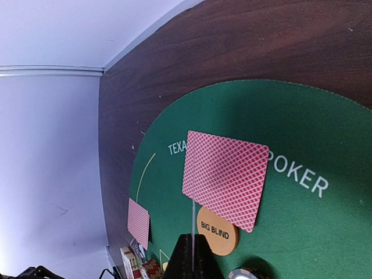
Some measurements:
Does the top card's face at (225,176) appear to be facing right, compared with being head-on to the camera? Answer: No.
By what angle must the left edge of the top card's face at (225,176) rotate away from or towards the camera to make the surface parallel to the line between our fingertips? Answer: Turn it 53 deg towards the camera.
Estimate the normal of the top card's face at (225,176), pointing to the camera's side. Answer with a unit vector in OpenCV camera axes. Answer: x=-0.81, y=0.00, z=-0.58
